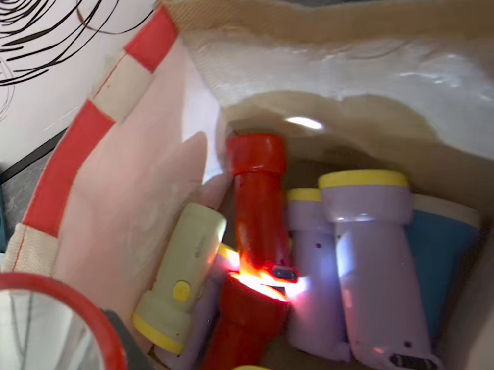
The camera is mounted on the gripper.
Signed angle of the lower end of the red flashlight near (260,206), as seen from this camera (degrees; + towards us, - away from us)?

12

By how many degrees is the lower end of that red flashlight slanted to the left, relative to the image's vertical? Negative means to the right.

-5

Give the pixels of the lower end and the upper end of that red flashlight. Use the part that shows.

(267,284) and (253,134)

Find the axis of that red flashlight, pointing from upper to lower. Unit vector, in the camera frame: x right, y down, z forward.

x=0.04, y=0.97, z=-0.25

